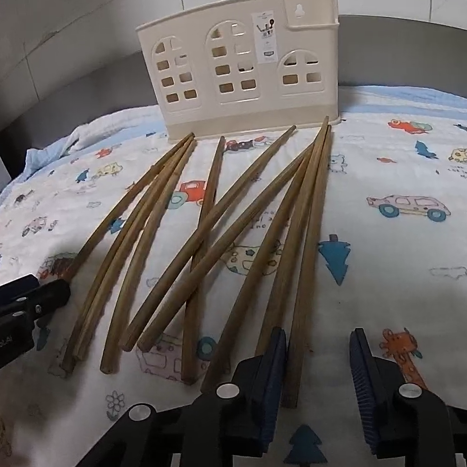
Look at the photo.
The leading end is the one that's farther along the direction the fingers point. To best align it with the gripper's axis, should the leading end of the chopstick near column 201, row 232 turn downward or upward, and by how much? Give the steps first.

Ends: upper column 294, row 126; lower column 123, row 349
Axis, lower to upper (right, down, forward): (0.47, -0.67, 0.58)
Fingers: (0.27, -0.16, 0.95)
Result: Turn it 35° downward.

